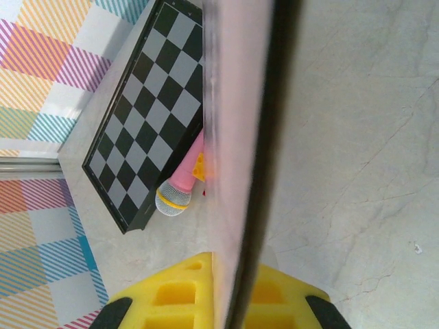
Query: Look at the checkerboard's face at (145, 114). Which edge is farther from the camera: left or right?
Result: left
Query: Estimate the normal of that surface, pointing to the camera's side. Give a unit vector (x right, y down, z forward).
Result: (-0.57, -0.01, -0.82)
